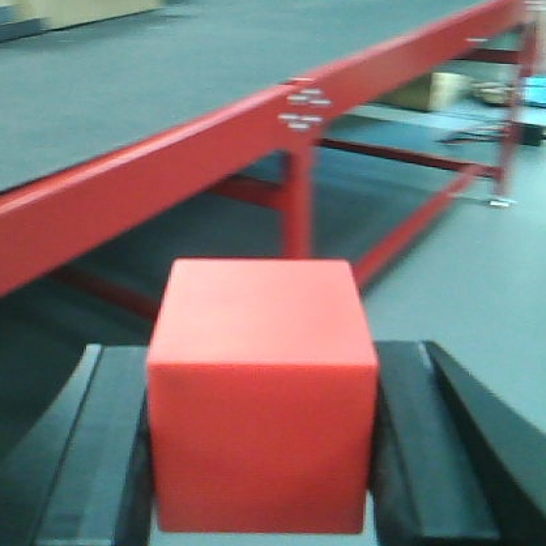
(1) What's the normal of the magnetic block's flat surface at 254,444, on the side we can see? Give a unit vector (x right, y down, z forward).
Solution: (0.05, 0.48, -0.88)
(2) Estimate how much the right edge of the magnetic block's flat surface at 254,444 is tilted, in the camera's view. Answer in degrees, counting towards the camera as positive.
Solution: -2
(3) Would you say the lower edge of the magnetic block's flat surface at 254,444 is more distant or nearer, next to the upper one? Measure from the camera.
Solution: more distant
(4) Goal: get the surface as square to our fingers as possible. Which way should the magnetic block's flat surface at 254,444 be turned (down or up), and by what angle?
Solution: turn it up by 2°
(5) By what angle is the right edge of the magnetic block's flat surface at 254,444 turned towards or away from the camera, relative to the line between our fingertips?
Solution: away by 1°
